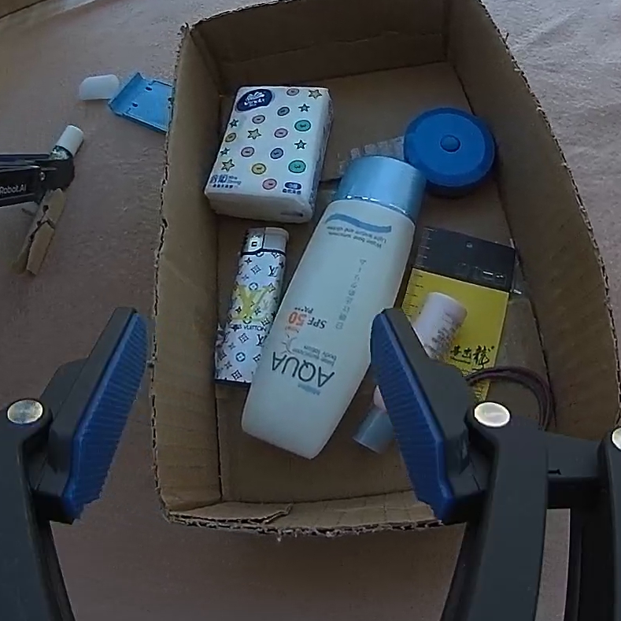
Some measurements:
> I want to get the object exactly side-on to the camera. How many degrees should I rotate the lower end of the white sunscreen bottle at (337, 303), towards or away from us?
Turn it 18° away from us.
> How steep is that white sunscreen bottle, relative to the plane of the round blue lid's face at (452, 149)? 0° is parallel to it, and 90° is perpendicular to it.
5°.
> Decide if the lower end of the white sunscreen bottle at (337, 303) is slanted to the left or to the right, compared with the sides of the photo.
To the left.
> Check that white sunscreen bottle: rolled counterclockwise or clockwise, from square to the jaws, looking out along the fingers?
Clockwise.
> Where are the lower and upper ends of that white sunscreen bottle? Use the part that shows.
(275, 445) and (391, 158)
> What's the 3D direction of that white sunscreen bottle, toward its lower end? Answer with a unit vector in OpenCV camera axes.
[-0.38, 0.89, -0.25]
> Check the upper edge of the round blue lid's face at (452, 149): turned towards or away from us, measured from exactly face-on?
Away from us.
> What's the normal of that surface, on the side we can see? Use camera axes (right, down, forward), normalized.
[-0.14, -0.24, -0.96]
